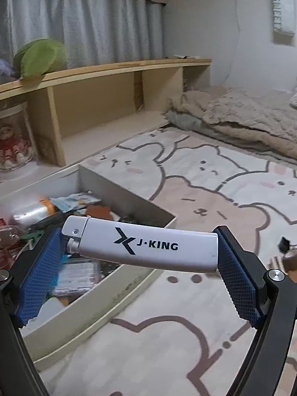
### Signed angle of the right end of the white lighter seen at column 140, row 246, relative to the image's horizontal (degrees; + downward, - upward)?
9

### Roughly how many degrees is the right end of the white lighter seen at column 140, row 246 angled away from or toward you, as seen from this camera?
toward me by 3°

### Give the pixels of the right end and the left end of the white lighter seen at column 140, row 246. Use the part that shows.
column 219, row 256 and column 61, row 230

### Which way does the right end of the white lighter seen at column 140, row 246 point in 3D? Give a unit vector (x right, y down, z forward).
x=0.99, y=0.15, z=-0.05

